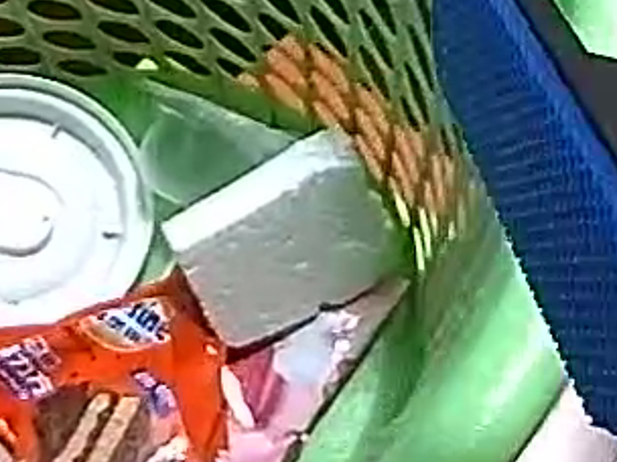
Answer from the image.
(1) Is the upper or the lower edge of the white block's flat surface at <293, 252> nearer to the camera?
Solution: Upper
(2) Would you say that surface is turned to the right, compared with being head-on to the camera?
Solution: Yes
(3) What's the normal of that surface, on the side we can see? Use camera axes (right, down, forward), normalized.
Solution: (0.41, 0.64, -0.65)
